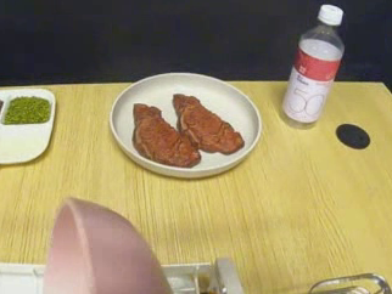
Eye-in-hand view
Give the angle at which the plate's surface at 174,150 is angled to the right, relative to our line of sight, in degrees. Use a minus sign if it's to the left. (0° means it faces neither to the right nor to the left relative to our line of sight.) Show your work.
Normal (right, down, forward): [0.10, -0.69, -0.72]
Result: 5
